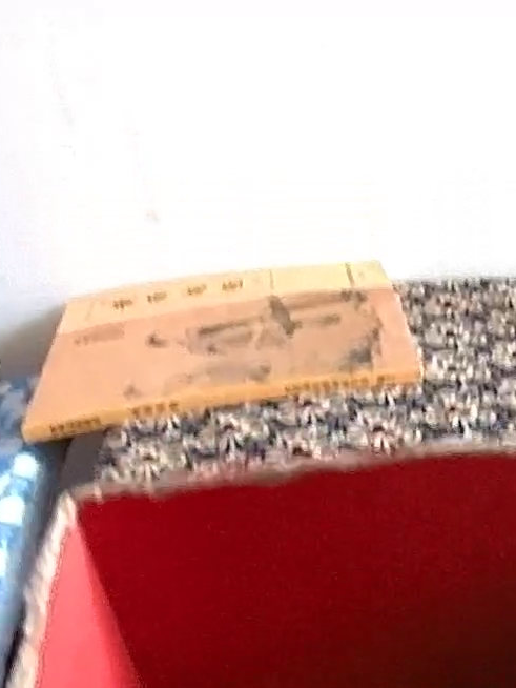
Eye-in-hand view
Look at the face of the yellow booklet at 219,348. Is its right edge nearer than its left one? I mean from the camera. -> Yes
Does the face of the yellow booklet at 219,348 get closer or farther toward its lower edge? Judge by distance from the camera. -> Closer
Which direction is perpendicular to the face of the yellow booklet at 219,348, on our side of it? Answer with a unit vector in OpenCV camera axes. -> (-0.12, -0.86, -0.50)
